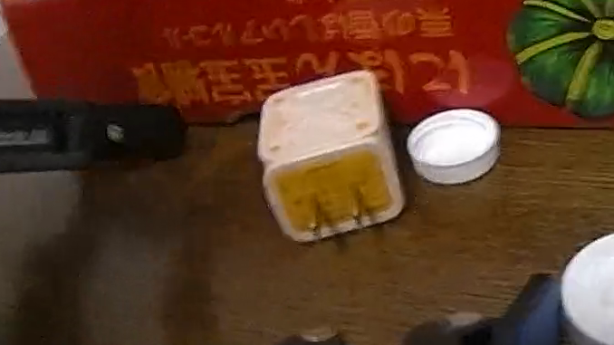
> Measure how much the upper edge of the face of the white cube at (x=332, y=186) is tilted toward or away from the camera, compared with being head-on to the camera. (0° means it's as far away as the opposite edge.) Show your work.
Normal (right, down, forward): (0.00, 0.57, -0.82)
Result: 36° toward.
